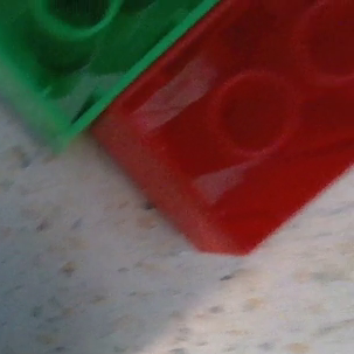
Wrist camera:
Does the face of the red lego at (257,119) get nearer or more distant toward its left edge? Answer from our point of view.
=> nearer
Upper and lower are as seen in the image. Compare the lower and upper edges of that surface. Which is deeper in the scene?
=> the upper edge
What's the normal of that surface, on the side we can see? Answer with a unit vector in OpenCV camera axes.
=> (0.34, -0.12, -0.93)
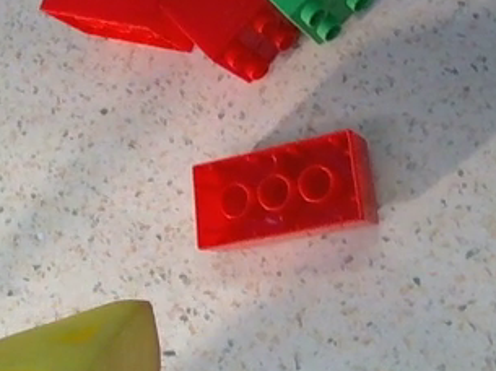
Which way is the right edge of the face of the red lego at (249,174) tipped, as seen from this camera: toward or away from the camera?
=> toward the camera
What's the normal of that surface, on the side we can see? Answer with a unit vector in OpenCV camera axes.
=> (-0.45, -0.16, -0.88)
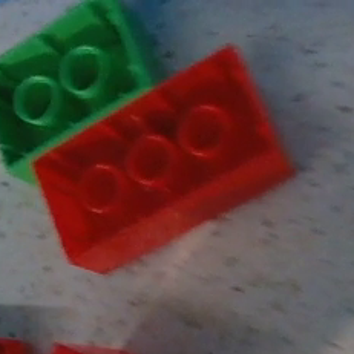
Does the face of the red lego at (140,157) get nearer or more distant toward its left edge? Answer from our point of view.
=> more distant
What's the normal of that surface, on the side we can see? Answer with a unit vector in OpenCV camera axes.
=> (-0.40, -0.28, -0.87)
